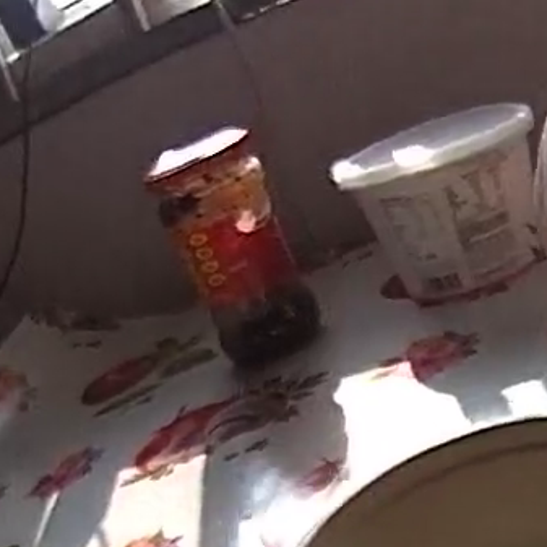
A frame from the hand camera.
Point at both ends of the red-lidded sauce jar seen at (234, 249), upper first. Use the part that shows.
(189, 141) and (281, 357)
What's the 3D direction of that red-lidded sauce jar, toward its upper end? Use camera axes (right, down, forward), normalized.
[-0.39, -0.89, -0.24]
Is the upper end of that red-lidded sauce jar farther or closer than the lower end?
closer
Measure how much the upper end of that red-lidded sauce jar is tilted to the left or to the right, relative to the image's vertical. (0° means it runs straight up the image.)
to the left by 23°
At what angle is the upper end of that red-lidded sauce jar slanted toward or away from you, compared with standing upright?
away from me by 1°
